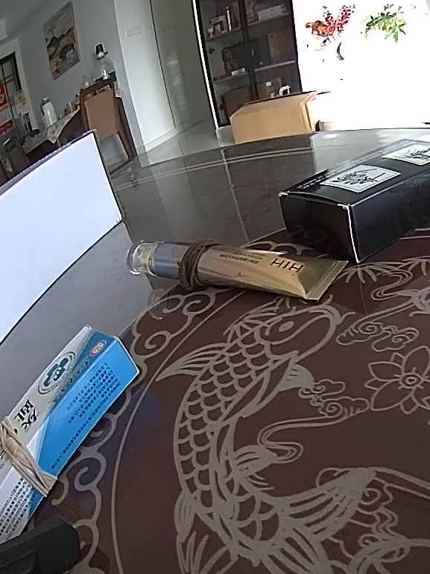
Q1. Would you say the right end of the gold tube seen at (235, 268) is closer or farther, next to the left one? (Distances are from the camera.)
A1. Closer.

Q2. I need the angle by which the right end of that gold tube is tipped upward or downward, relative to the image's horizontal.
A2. 7 deg down.

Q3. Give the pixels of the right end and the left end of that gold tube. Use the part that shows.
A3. (343, 284) and (127, 258)

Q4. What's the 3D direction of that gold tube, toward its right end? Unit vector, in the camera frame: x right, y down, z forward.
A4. [0.82, 0.14, -0.55]

